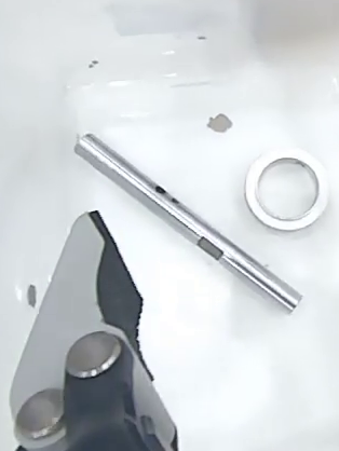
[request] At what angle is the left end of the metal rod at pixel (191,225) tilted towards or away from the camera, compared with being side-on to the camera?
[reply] Away from the camera by 6 degrees
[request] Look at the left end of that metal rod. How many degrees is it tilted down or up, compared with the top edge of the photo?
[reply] Up by 37 degrees
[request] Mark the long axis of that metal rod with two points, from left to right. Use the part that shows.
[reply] (77,139) and (297,305)
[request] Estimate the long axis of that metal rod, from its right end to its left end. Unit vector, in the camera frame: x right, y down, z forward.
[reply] [-0.77, -0.62, 0.13]
